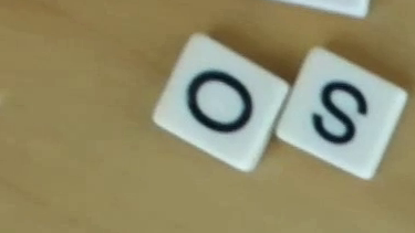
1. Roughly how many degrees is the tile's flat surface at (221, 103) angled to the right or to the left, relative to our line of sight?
21 degrees left.
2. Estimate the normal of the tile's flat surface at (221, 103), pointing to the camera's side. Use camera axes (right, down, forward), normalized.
[-0.37, -0.05, -0.93]
